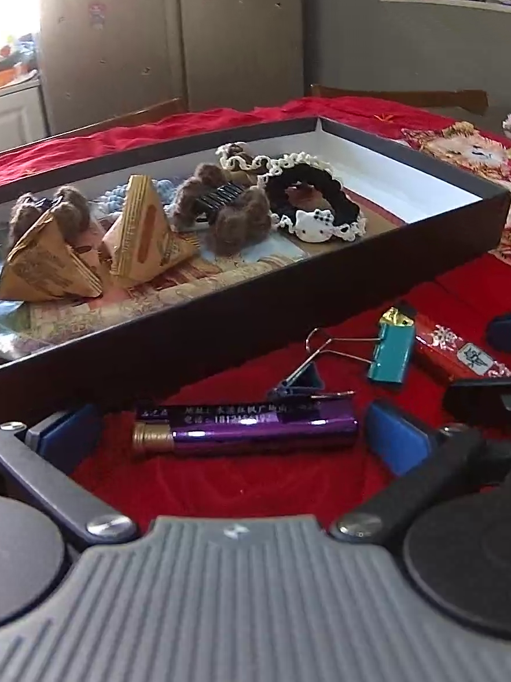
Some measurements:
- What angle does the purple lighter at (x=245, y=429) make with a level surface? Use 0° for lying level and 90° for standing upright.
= 1 deg
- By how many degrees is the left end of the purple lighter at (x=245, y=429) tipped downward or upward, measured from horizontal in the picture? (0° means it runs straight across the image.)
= 4 deg down
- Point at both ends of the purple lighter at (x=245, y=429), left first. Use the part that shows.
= (x=132, y=434) and (x=357, y=417)
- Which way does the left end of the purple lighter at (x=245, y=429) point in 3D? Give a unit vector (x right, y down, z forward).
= x=-1.00, y=0.08, z=-0.03
